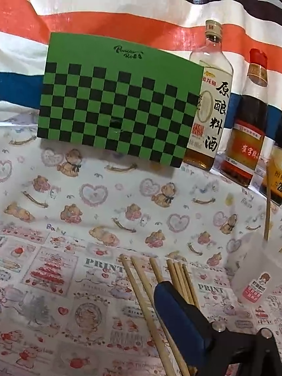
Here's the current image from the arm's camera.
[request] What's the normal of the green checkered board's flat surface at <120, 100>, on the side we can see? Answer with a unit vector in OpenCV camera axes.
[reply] x=0.14, y=0.39, z=-0.91
